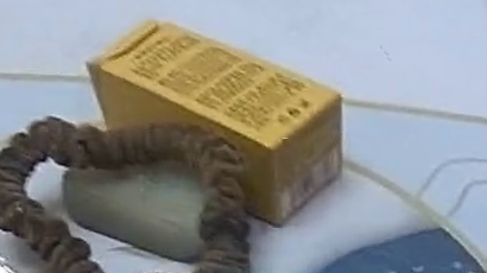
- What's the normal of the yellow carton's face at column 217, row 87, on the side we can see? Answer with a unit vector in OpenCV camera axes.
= x=-0.08, y=-0.76, z=-0.64
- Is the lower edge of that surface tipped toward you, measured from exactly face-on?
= yep
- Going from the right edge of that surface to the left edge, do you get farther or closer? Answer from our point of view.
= farther
